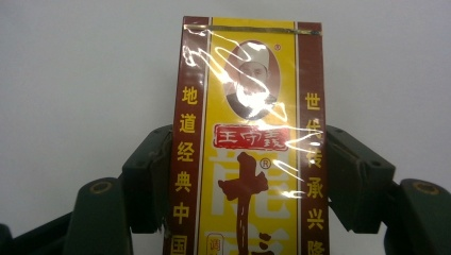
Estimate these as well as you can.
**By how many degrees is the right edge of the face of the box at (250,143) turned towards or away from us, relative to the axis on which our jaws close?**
towards by 1 deg

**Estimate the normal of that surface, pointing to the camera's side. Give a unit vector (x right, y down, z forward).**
x=-0.01, y=-0.18, z=-0.98

